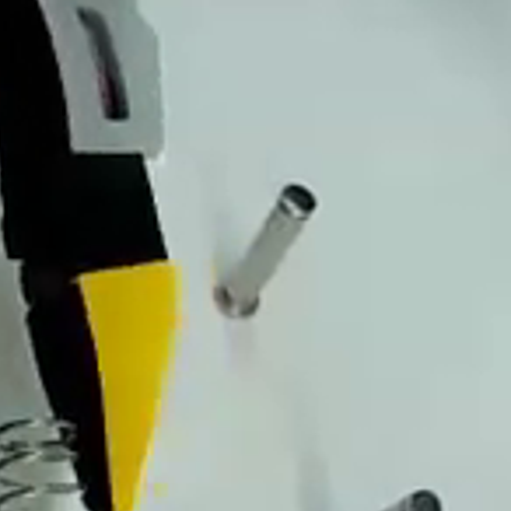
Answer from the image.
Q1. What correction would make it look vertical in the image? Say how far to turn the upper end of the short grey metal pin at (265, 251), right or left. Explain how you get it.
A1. Ends: upper (306, 188); lower (224, 314)
Result: Turn it 33 deg left

